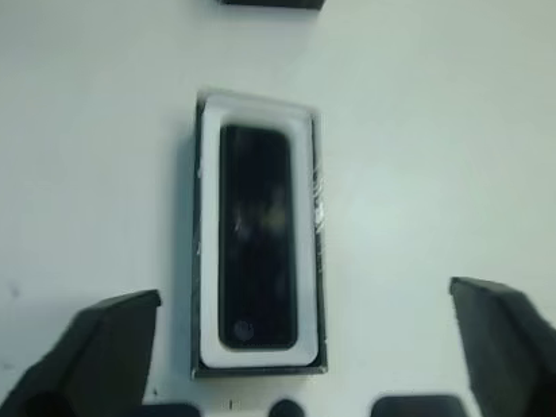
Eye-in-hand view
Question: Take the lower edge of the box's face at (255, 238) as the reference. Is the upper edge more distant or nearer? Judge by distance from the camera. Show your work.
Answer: Normal (right, down, forward): [0.24, -0.38, -0.89]
Result: more distant

